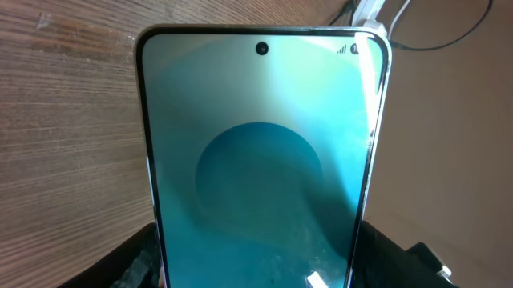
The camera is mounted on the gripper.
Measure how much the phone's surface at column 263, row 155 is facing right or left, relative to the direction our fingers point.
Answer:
left by 1 deg
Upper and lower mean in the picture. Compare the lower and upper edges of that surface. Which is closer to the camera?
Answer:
the upper edge
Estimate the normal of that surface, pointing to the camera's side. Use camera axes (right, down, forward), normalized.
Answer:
[-0.02, 0.30, -0.95]
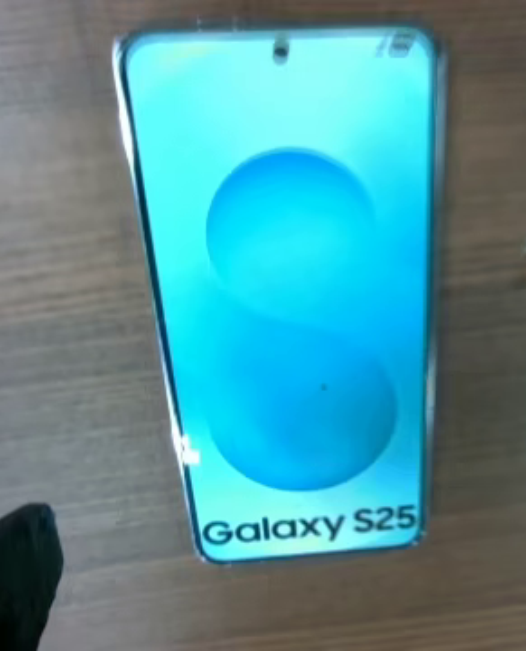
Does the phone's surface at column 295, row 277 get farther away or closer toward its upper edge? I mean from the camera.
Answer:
closer
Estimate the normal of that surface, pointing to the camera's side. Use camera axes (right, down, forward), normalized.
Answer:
[-0.02, 0.38, -0.92]
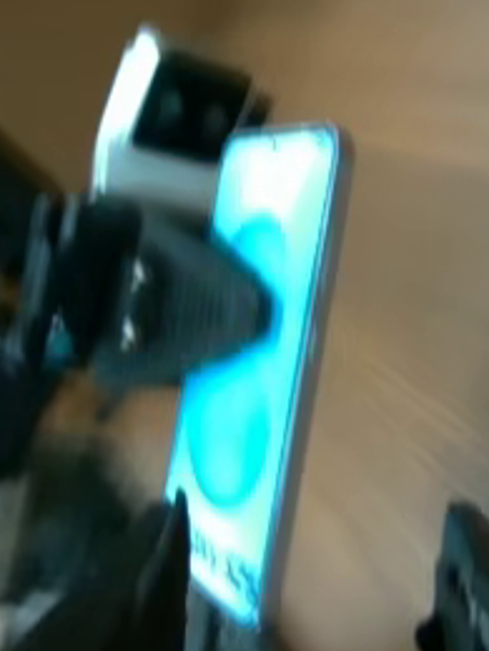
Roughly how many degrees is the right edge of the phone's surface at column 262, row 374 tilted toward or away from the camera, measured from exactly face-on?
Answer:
toward the camera by 56 deg
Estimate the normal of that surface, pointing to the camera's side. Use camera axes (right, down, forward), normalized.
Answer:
[-0.84, -0.11, -0.53]
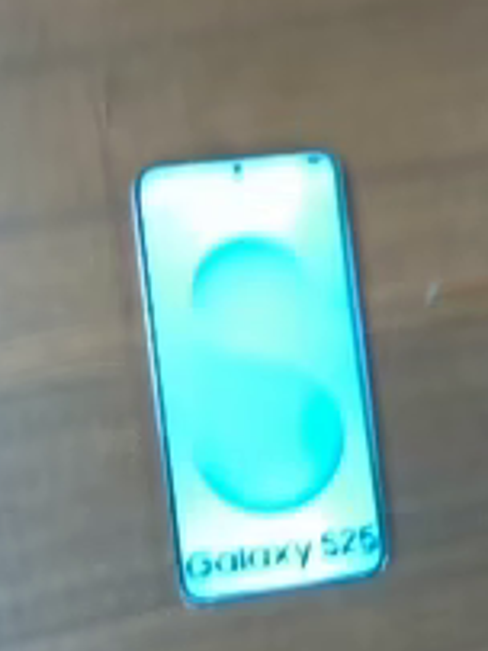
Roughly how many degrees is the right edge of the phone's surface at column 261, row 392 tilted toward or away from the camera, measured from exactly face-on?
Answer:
away from the camera by 3 deg
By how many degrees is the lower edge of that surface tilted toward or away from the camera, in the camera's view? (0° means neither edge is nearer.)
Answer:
away from the camera by 3 deg
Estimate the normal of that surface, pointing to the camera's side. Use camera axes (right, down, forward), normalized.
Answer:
[0.04, -0.01, -1.00]
